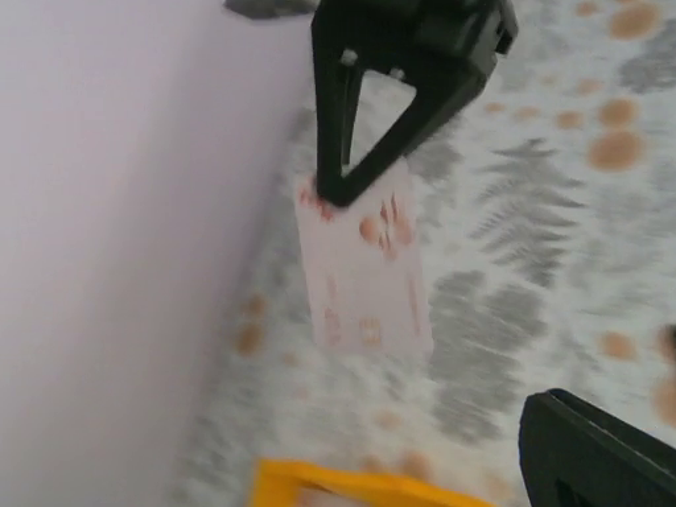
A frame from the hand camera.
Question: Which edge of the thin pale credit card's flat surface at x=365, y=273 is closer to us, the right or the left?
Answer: Right

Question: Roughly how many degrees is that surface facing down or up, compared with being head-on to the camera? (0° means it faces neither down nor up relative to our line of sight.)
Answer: Down by 12°

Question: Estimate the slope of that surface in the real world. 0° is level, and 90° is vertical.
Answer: 37°

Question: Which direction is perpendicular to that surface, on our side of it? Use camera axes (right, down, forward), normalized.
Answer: x=-0.31, y=0.16, z=-0.94

